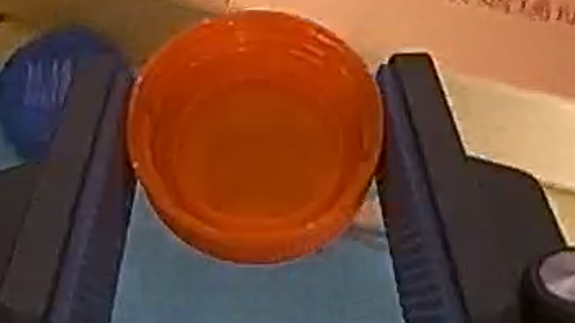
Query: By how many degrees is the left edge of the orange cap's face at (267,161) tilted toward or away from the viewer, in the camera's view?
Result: Away by 7°.
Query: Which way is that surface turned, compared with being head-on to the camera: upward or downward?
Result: Up.
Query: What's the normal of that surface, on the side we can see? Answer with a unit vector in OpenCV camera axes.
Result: x=-0.09, y=-0.26, z=-0.96
